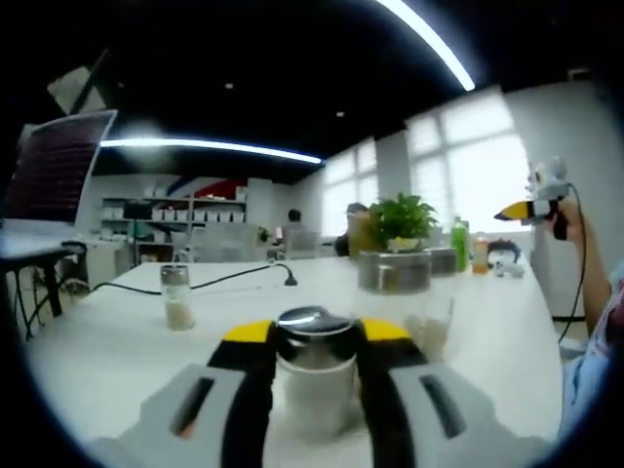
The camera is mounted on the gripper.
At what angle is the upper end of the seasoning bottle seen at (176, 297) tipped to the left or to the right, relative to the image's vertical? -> 6 degrees left
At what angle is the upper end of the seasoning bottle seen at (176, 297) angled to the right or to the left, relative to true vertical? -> 1 degree right
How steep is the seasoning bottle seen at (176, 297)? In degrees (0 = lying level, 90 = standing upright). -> 89 degrees
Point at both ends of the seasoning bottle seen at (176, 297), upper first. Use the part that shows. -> (173, 264) and (180, 329)
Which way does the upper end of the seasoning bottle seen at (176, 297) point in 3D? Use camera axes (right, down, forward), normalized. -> x=0.01, y=-1.00, z=0.04
